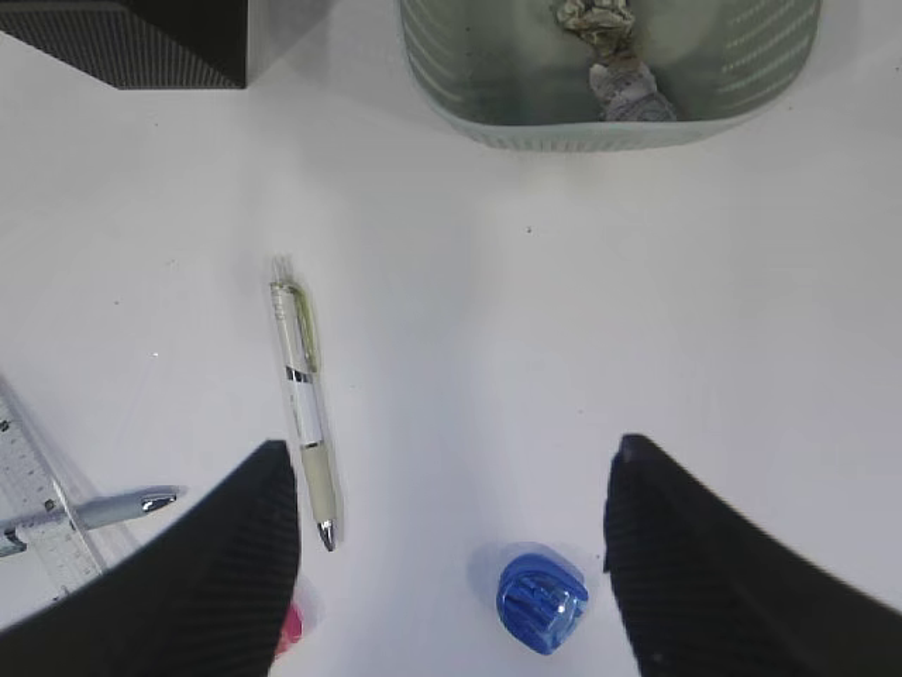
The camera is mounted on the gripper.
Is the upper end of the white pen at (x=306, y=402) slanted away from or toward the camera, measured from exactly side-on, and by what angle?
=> 3 degrees toward the camera
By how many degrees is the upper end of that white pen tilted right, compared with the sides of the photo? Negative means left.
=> -9
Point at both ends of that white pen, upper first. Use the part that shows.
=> (x=283, y=259) and (x=330, y=551)
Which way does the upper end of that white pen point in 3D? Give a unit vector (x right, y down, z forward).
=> [-0.17, -0.99, 0.00]
